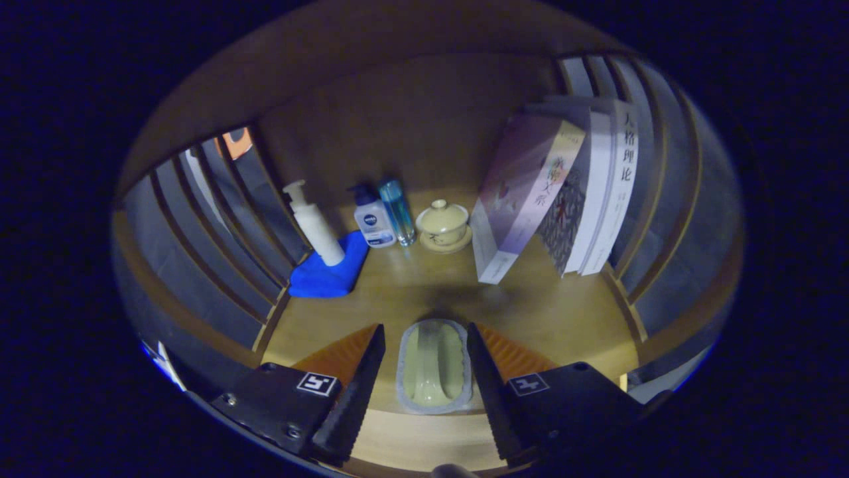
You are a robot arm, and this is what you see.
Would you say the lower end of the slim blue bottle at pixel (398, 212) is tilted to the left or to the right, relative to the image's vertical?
To the right.

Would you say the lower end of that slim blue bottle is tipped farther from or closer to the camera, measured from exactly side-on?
Farther from the camera.

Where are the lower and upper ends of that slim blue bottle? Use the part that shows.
(410, 245) and (386, 179)

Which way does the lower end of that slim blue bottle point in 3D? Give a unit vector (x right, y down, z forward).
(0.19, 0.72, 0.67)

